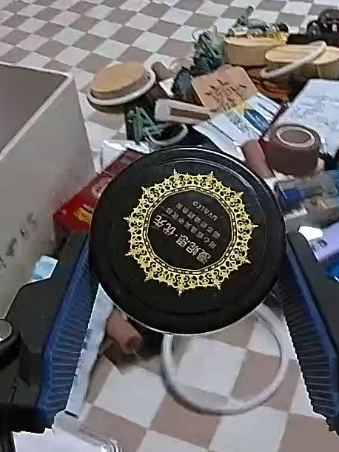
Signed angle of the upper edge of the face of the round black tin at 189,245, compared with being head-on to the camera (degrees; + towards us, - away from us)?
-15

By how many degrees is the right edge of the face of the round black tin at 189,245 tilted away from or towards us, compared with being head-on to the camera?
towards us by 1°

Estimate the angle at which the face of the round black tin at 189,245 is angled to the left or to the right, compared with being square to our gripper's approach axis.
to the left by 1°

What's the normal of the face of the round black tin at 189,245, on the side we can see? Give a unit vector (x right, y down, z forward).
(-0.05, -0.30, -0.95)

